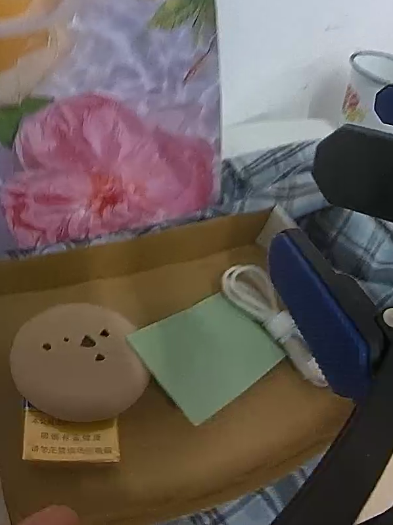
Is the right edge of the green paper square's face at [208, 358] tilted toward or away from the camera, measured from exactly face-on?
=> away
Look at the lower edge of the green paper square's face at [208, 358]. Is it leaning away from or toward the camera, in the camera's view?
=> toward
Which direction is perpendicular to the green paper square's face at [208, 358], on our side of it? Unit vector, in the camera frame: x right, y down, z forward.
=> (0.41, -0.61, -0.67)
